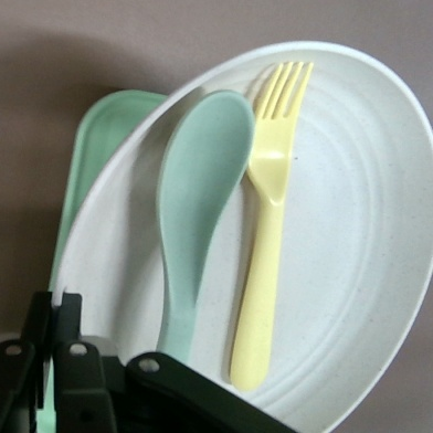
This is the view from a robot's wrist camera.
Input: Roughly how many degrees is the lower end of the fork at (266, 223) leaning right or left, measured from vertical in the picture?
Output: Left by 5°
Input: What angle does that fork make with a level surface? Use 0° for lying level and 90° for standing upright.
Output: 0°
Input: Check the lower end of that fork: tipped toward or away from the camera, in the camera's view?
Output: Away
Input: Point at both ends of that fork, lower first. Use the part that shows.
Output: (251, 392) and (279, 62)
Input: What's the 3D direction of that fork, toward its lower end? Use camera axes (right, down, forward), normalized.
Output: [-0.05, 0.92, 0.39]
